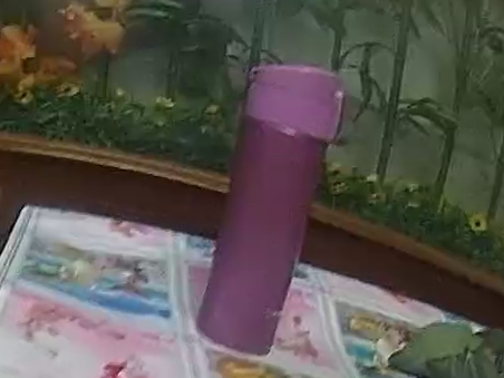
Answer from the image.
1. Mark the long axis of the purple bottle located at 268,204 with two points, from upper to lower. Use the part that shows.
296,59 and 230,349
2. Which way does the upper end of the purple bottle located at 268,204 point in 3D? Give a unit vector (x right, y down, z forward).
[0.25, -0.95, -0.16]
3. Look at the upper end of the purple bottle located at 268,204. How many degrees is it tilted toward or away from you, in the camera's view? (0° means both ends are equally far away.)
toward by 10 deg
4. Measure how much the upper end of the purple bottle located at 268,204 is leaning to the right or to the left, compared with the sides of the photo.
right by 13 deg
